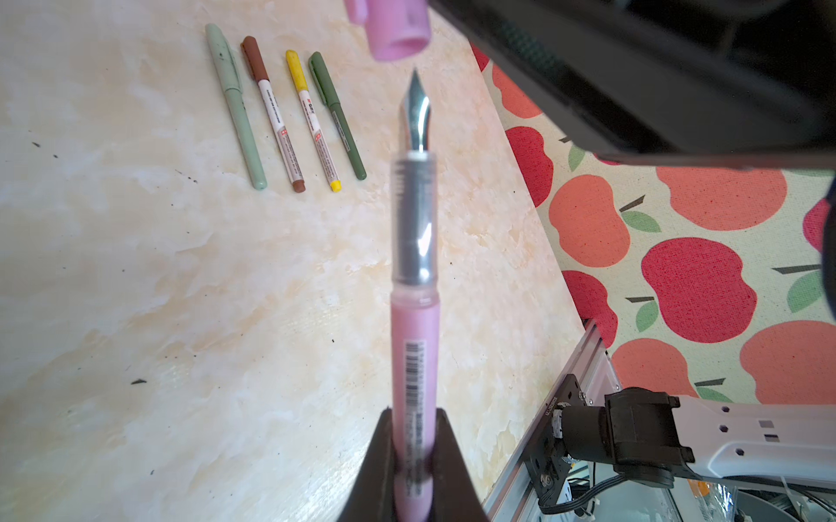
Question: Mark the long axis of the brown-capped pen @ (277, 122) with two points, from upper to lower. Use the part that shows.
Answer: (246, 36) and (301, 192)

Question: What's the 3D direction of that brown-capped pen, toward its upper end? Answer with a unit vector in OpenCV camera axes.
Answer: (-0.37, -0.93, 0.04)

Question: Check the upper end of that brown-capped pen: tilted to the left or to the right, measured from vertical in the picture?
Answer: Left

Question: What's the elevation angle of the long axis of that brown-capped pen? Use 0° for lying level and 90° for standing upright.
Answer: 0°

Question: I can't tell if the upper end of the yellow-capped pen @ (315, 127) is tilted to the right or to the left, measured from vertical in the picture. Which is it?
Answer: Left

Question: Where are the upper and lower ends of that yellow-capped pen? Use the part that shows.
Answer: (288, 50) and (337, 192)

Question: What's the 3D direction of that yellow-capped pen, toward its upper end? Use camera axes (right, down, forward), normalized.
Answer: (-0.35, -0.93, 0.04)

